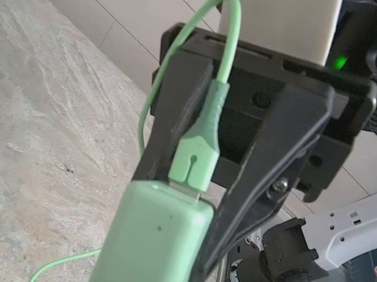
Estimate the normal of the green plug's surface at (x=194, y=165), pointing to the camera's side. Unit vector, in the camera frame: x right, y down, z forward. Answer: x=-0.09, y=-0.15, z=-0.98
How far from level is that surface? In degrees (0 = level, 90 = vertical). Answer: 58 degrees
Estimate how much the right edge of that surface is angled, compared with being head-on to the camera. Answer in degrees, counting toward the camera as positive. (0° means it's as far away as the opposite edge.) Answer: 4
